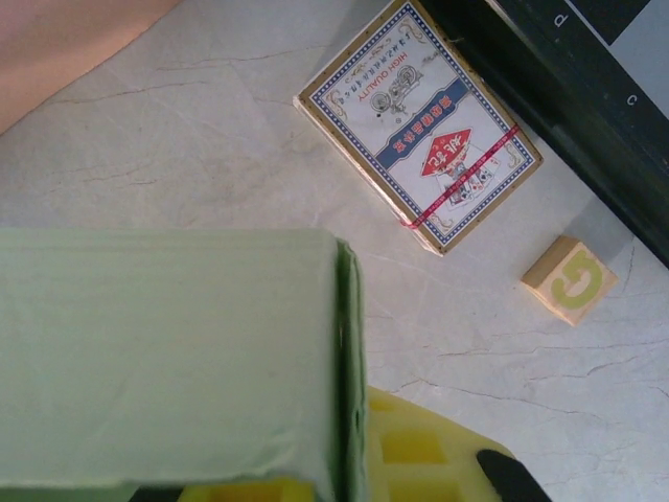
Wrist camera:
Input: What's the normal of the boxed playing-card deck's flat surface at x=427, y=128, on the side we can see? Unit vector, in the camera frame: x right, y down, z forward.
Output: [0.10, 0.18, -0.98]
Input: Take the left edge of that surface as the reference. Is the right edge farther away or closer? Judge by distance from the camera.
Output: Farther away.
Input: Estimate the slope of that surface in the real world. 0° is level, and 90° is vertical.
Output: 1 degree.
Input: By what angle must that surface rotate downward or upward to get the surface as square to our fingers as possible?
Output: Turn it 15 degrees down.
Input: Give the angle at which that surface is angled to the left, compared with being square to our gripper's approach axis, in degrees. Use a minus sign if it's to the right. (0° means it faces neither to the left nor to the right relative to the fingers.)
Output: -6
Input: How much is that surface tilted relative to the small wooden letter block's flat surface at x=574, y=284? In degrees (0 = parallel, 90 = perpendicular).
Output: 1 degree.
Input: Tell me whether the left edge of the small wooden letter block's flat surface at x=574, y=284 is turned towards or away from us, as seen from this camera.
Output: Towards.
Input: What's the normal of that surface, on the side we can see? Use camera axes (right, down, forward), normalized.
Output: [0.08, 0.18, -0.98]
